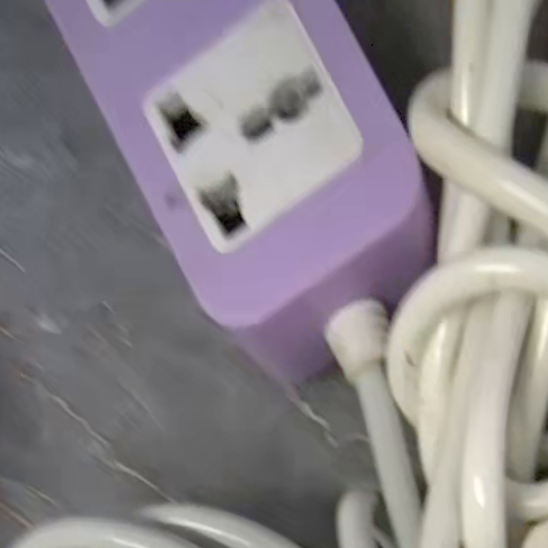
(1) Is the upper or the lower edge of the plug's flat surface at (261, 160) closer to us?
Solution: the lower edge
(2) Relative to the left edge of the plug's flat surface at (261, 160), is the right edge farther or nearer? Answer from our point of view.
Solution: nearer
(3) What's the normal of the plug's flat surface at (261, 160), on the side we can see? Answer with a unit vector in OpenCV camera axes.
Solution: x=-0.23, y=-0.37, z=-0.90
